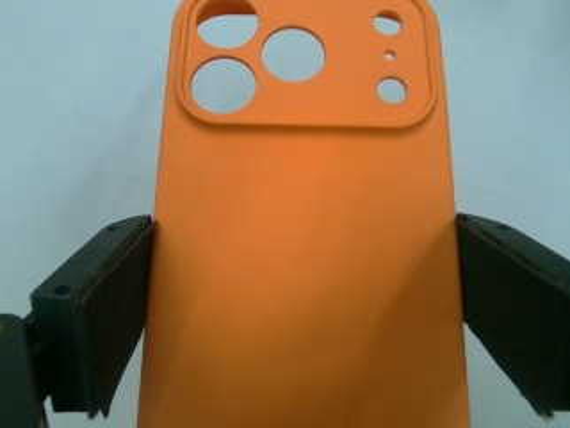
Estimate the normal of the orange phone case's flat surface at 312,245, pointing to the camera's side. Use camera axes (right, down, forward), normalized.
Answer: [0.06, -0.19, -0.98]
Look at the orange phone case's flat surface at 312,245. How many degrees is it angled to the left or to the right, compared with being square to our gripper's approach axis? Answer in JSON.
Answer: {"direction": "none", "degrees": 0}
